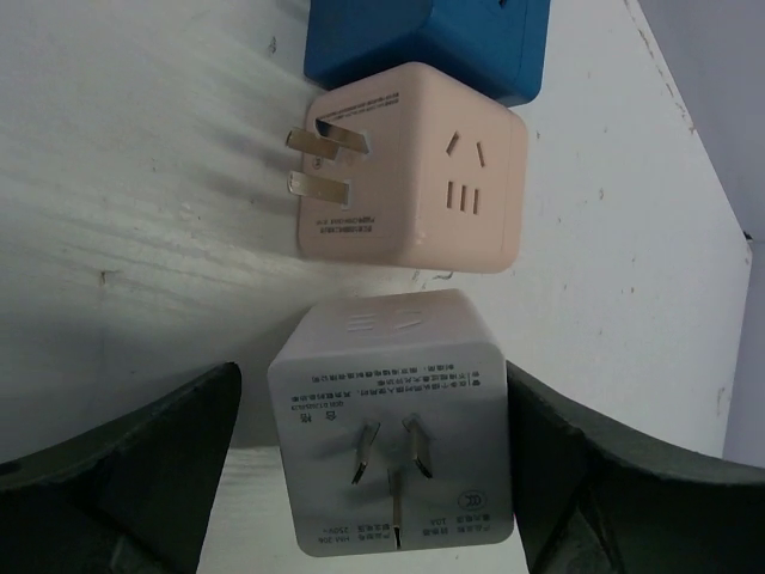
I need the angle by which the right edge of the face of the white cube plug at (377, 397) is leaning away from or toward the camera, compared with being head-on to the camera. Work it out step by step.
Normal (right, down, forward): [0.02, 0.16, -0.99]
Result: 0 degrees
